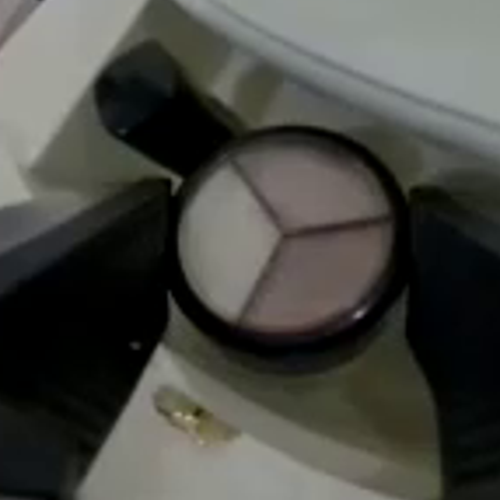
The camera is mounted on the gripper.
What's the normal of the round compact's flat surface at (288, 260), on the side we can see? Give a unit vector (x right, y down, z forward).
x=-0.06, y=-0.15, z=-0.99
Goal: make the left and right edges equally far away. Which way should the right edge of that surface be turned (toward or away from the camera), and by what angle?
0 degrees
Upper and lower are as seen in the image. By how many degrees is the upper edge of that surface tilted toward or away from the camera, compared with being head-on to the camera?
7 degrees away from the camera
